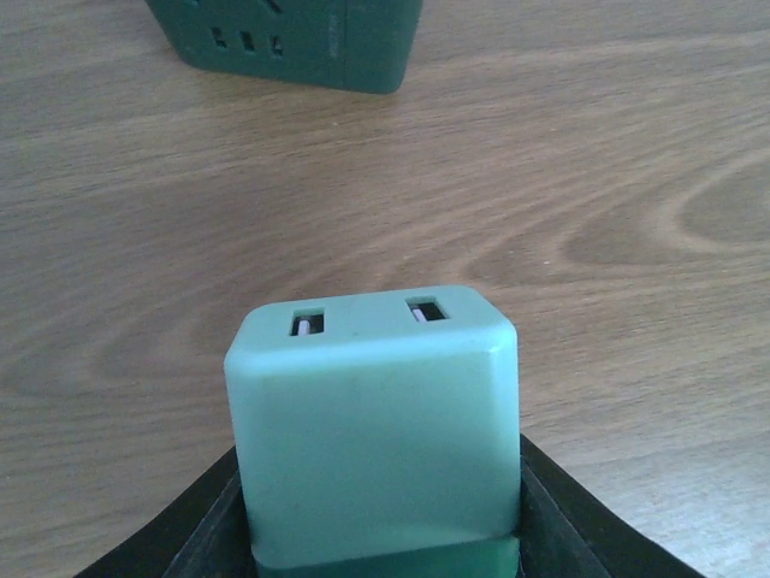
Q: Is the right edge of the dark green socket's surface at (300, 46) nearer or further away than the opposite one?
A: Nearer
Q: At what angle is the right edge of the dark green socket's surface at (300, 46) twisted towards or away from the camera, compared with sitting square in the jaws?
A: Towards by 7 deg
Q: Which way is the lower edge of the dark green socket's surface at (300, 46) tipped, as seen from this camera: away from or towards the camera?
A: Away
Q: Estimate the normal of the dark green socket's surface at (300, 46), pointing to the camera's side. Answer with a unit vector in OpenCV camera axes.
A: (-0.11, 0.99, -0.06)
